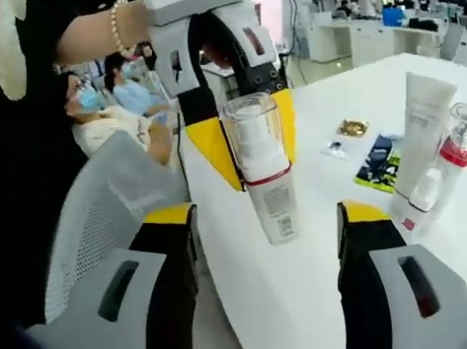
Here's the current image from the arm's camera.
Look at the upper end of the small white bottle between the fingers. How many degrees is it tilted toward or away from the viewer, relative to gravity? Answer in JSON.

{"direction": "away", "degrees": 4}

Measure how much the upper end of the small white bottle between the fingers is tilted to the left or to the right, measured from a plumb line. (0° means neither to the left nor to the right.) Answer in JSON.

{"direction": "right", "degrees": 2}

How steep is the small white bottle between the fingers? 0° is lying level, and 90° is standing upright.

85°

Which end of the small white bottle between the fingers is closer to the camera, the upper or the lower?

the upper end

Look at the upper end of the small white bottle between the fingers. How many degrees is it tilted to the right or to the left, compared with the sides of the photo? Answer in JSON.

{"direction": "left", "degrees": 14}

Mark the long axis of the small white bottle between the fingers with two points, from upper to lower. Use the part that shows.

(x=247, y=95) and (x=284, y=243)

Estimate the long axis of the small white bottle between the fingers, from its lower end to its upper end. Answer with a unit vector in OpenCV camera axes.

x=-0.26, y=-0.79, z=-0.56

